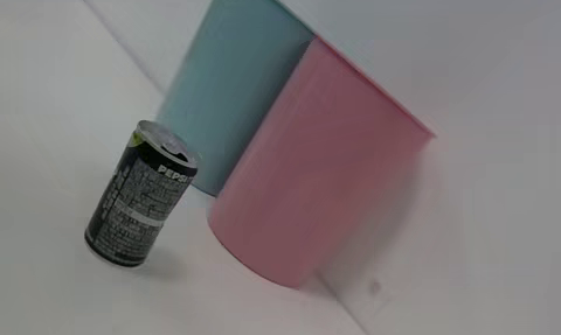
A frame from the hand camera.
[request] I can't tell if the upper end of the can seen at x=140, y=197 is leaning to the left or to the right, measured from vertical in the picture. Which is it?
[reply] To the right.
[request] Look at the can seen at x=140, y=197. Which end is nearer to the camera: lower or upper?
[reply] The upper end.
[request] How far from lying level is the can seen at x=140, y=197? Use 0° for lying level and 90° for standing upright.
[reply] 88°.
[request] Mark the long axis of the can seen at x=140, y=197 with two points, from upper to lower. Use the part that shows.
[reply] x=174, y=133 and x=107, y=259
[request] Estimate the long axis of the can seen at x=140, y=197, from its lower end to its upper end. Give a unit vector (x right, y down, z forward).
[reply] (0.57, -0.80, -0.17)
